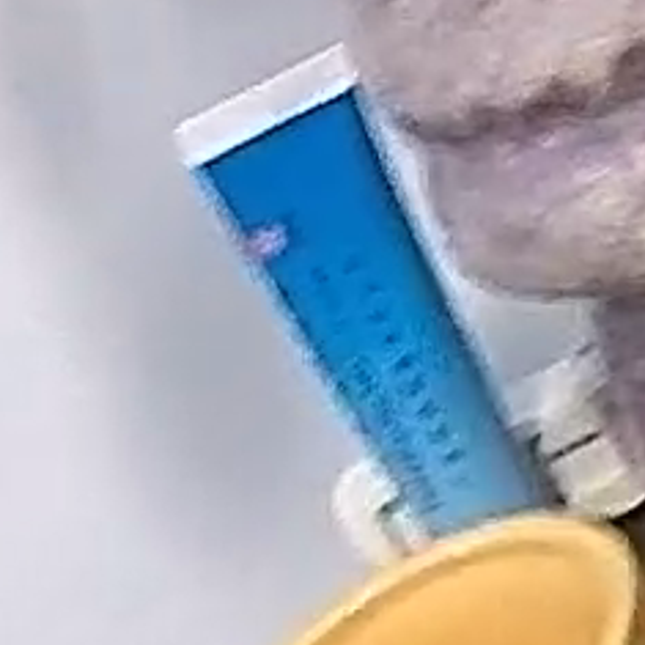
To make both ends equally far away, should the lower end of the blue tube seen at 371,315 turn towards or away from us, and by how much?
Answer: turn it 16° towards us
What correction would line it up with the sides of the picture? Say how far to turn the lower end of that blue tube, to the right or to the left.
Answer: turn it 28° left
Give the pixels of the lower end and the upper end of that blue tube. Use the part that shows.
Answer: 502,546 and 250,79
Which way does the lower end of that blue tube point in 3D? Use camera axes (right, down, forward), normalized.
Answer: x=0.50, y=0.83, z=0.26
